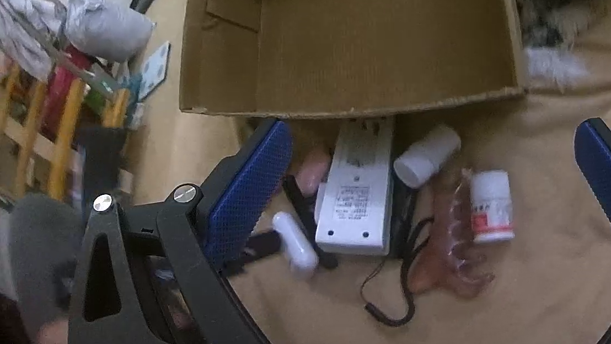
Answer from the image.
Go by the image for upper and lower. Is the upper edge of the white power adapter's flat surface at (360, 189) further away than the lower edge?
yep
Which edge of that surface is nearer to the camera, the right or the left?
the right edge
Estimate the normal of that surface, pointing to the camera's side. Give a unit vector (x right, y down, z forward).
[-0.34, -0.59, -0.73]
